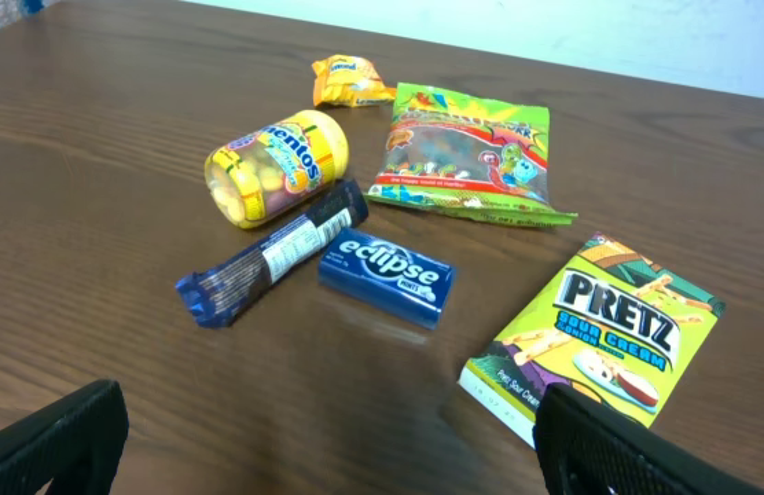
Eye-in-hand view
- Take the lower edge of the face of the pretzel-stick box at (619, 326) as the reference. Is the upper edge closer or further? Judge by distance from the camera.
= Further.
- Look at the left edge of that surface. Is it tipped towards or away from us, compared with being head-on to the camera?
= Towards.
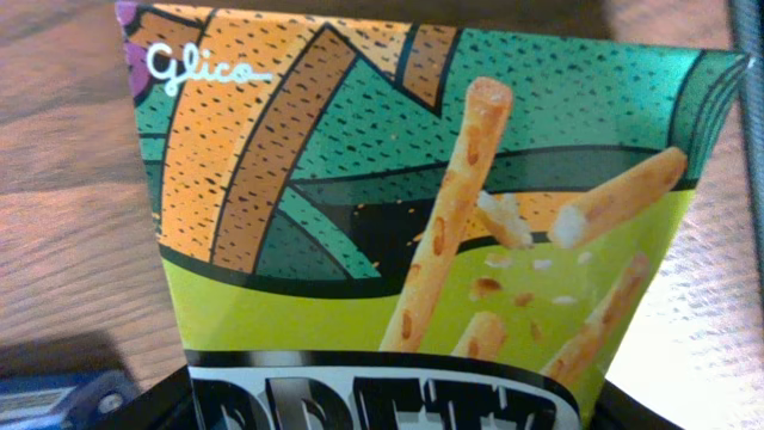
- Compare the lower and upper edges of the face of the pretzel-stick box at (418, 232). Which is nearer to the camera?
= Upper.
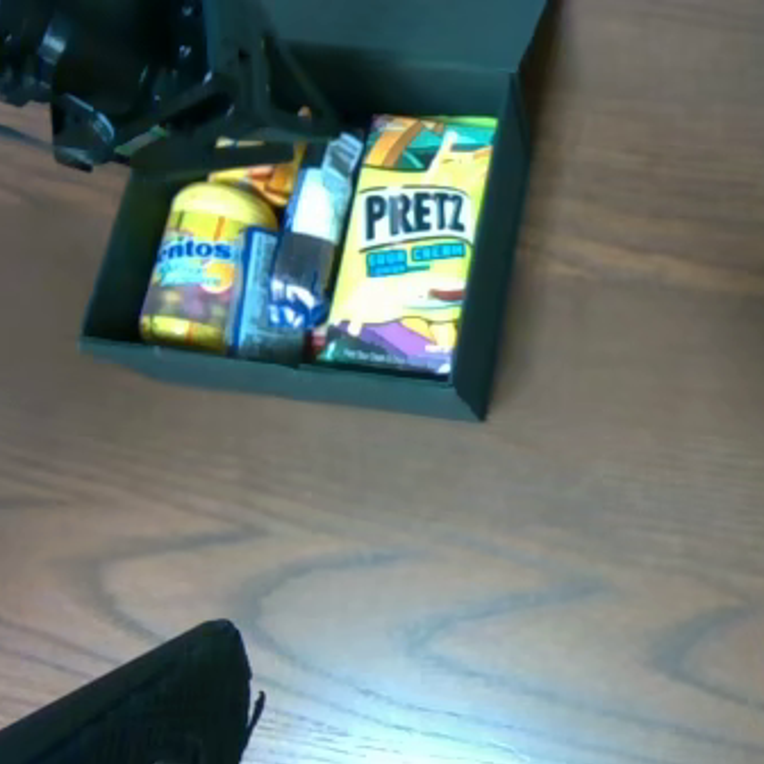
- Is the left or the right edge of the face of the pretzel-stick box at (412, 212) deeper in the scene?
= Left.
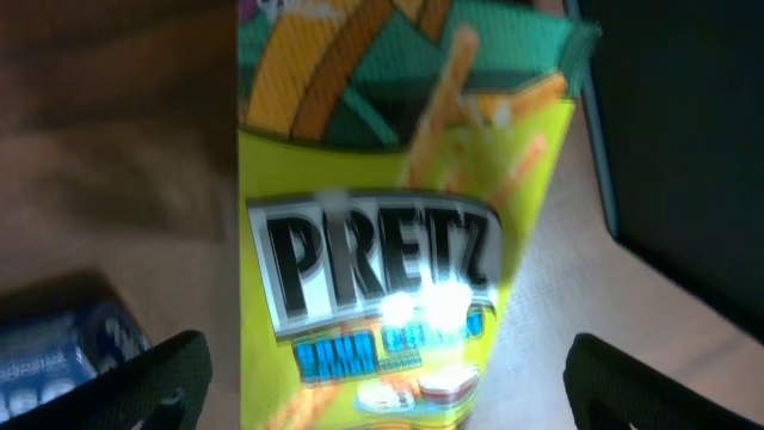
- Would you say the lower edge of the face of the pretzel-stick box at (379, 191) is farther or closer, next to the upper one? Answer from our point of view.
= Farther.
